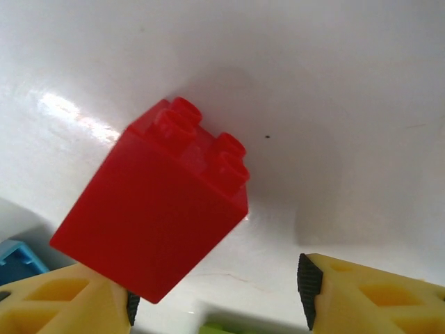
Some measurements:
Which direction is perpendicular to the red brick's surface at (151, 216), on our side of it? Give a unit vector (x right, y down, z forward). x=0.03, y=0.38, z=-0.93
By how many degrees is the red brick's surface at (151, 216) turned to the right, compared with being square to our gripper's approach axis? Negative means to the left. 2
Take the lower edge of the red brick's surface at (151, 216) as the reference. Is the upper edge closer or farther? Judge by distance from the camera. Closer.
